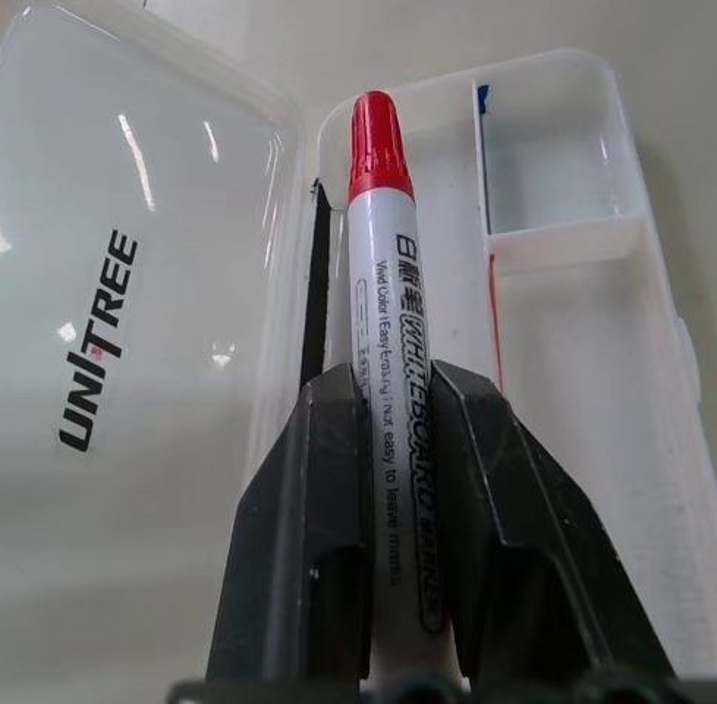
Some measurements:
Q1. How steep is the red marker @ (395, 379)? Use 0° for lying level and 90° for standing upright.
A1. 2 degrees

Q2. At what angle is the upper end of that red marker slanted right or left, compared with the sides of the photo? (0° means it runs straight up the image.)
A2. left by 4 degrees

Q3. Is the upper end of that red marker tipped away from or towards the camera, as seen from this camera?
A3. away from the camera

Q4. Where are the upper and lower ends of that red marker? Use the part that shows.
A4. (372, 91) and (417, 681)

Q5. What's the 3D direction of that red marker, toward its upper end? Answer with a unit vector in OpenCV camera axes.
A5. (-0.04, -0.87, 0.50)

